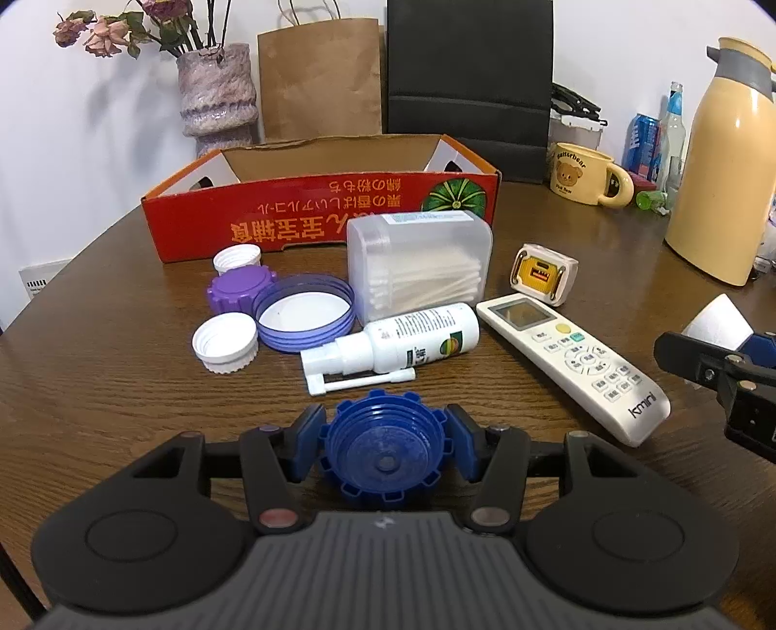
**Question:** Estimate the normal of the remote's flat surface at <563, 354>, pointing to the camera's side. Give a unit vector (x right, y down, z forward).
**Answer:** x=-0.03, y=-0.85, z=-0.52

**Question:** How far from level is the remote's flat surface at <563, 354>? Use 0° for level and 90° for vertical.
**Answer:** 6°

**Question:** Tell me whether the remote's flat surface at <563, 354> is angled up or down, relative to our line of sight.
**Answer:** up

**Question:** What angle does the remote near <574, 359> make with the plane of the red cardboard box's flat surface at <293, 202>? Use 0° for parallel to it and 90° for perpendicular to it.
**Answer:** 70°

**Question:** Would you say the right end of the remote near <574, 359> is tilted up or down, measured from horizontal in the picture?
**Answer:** down

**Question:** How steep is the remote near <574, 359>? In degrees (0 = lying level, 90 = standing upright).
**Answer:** 5°

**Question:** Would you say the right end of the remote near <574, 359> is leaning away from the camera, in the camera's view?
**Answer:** no

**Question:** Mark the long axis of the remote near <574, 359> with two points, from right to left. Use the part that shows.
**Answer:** <657, 430> and <486, 290>

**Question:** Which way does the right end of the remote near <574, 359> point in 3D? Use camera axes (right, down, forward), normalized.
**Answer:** x=0.39, y=0.48, z=-0.79

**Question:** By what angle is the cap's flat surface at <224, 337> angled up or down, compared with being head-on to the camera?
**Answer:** up by 49°

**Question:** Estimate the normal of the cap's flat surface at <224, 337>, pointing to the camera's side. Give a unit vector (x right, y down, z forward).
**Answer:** x=0.03, y=-0.77, z=-0.64

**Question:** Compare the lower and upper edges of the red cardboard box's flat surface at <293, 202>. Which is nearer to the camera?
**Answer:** the upper edge

